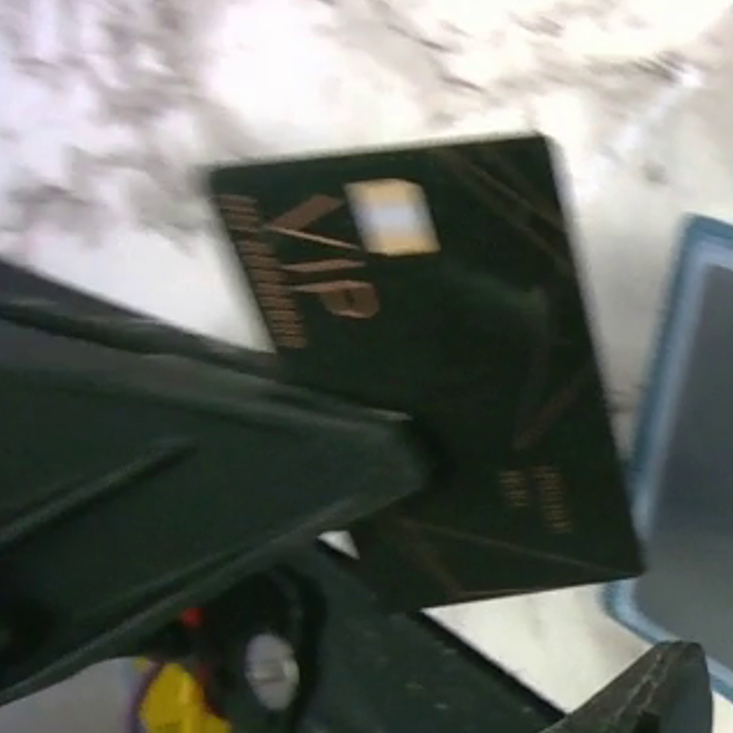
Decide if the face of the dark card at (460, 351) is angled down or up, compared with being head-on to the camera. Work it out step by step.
Normal (right, down, forward): x=-0.20, y=0.38, z=-0.90
Result: Down.

